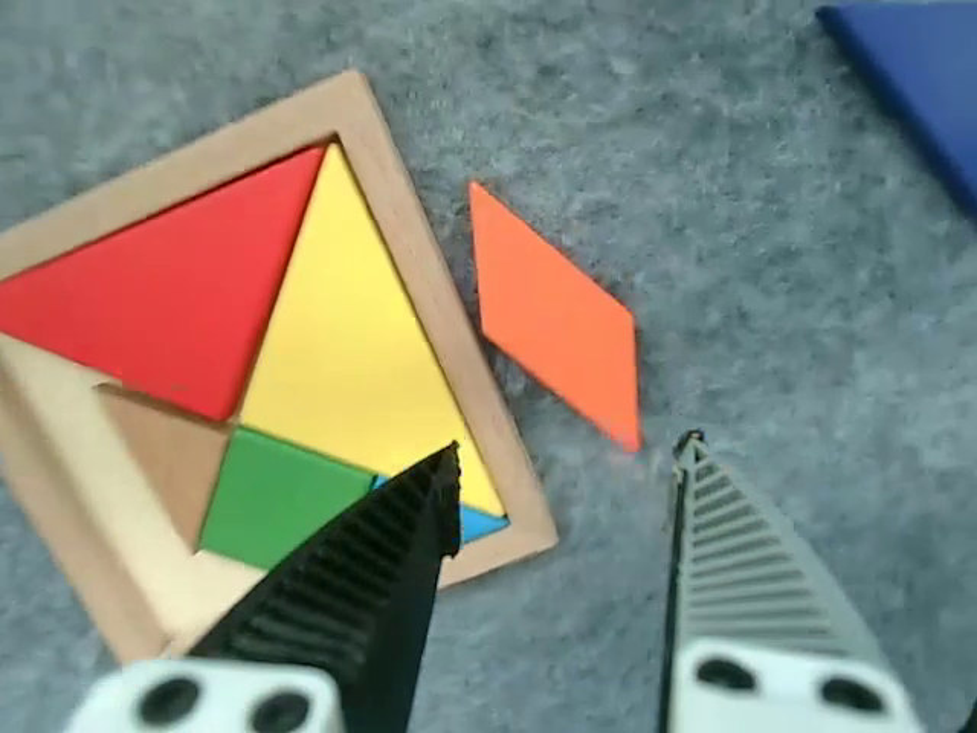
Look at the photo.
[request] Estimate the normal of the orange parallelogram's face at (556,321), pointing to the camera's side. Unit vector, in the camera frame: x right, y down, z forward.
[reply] (0.02, 0.21, -0.98)
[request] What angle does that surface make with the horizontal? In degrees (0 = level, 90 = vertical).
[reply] 3°
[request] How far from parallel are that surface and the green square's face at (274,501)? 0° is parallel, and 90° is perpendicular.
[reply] 2°
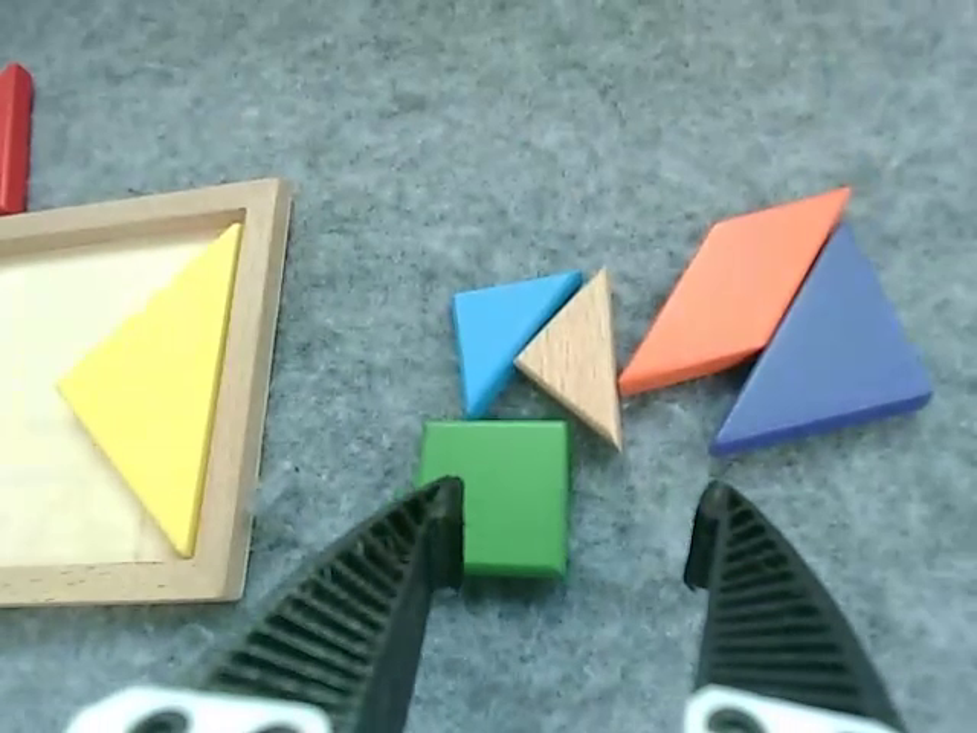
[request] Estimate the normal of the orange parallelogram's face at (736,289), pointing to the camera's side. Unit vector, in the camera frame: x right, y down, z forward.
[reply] (-0.22, -0.39, -0.89)
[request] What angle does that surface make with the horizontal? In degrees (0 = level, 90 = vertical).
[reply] 0°
